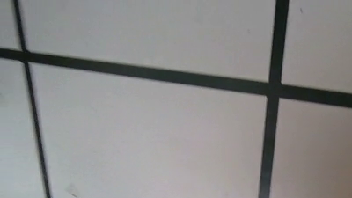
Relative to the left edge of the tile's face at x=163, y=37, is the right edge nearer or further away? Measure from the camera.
Nearer.
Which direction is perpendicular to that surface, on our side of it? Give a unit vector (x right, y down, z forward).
(-0.59, 0.07, -0.80)
